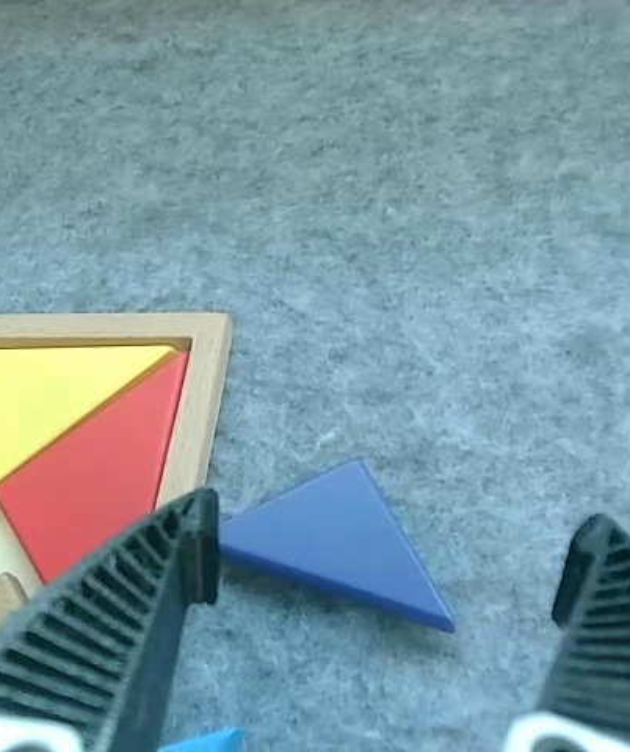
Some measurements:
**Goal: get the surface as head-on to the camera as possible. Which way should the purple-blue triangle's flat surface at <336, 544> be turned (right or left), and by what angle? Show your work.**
Normal (right, down, forward): x=-0.14, y=-0.54, z=-0.83
Result: Turn it right by 7°.

